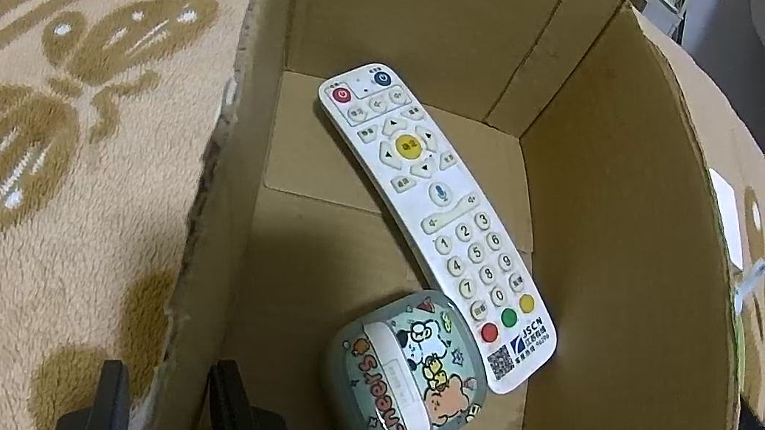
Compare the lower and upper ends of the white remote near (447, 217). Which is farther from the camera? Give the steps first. Ends: upper (339, 70); lower (531, 378)
Axis, lower to upper (right, down, forward): x=-0.53, y=-0.82, z=0.21
Result: upper
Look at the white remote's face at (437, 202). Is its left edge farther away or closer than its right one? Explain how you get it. Normal (right, down, forward): x=0.27, y=-0.40, z=-0.88
Result: closer
